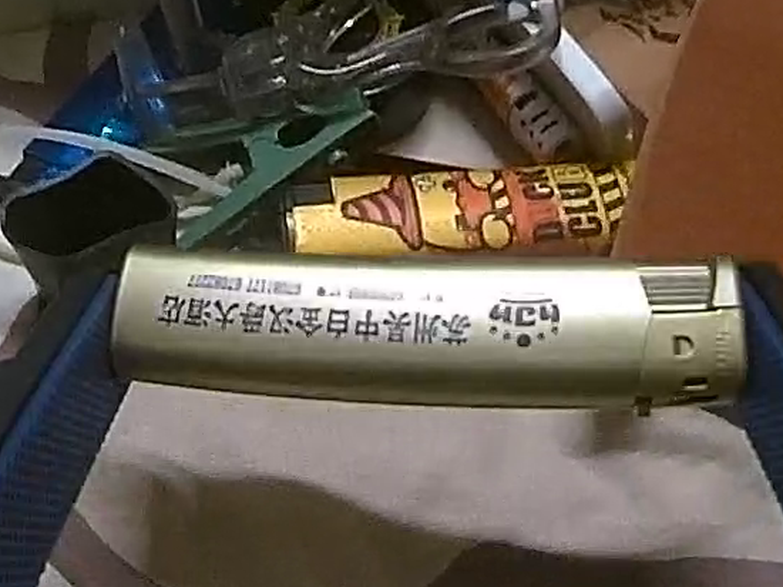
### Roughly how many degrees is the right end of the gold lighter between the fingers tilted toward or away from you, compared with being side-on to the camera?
toward by 2°

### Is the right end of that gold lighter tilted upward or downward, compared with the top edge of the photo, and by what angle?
down by 3°

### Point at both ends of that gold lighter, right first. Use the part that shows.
[745, 341] and [114, 304]

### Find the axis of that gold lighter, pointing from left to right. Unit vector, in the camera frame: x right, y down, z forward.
(0.99, 0.07, -0.08)

